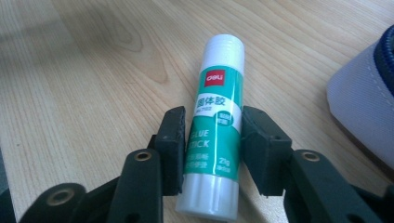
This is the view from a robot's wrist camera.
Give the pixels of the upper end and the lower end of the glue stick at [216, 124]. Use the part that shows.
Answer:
[226, 34] and [206, 217]
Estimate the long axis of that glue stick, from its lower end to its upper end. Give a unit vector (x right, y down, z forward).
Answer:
x=0.15, y=-0.88, z=0.45
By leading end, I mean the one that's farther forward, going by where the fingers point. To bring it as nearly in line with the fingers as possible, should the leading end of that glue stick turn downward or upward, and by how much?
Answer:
Turn it 45° down
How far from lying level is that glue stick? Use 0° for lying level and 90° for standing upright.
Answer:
4°
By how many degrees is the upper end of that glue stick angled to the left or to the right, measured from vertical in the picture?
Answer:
7° right
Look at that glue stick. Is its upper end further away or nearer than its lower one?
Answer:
Further away
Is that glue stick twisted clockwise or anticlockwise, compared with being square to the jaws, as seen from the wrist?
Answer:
Clockwise
